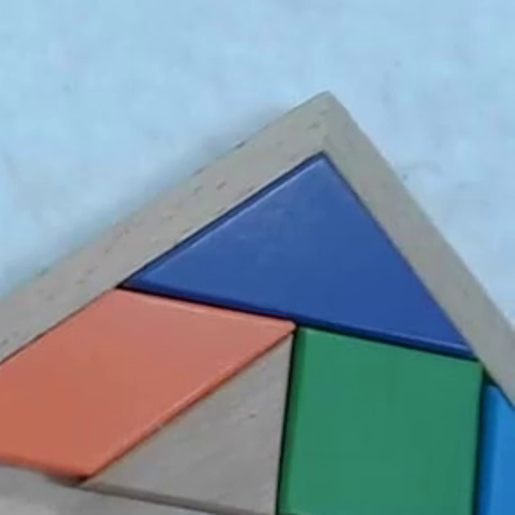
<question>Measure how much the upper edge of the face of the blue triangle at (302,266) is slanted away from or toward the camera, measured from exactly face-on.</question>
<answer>22° away</answer>
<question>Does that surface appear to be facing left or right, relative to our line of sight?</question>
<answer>right</answer>
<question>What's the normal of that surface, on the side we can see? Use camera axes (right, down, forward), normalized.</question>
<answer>x=0.40, y=-0.35, z=-0.85</answer>
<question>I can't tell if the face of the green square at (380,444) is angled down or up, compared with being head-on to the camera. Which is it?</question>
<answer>up</answer>
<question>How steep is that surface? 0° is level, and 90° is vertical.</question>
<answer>1°</answer>
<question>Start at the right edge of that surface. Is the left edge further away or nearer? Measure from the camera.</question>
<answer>nearer</answer>
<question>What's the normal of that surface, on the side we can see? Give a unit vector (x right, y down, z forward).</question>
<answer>x=0.40, y=-0.34, z=-0.85</answer>
